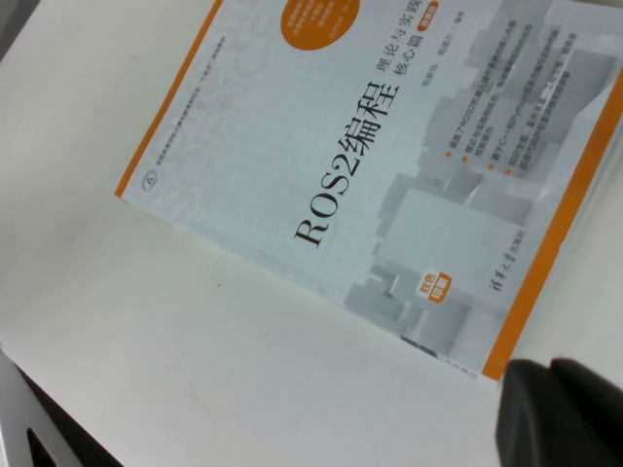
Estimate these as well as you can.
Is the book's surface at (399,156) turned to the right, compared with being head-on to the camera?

No

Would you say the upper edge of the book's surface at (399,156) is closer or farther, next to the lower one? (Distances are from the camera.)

Farther

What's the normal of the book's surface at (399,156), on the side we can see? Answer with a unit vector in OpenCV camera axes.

(-0.39, -0.30, -0.87)

